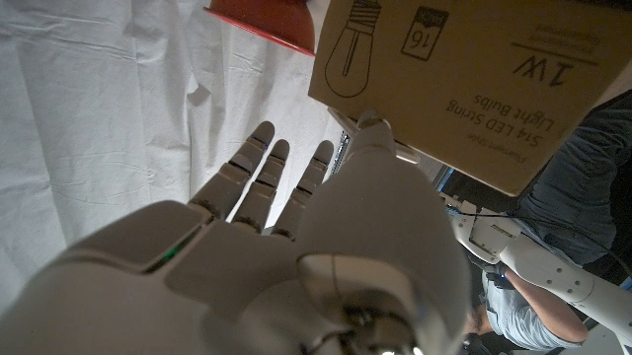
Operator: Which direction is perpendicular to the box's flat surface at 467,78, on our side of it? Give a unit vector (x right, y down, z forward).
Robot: [-0.51, 0.23, -0.83]
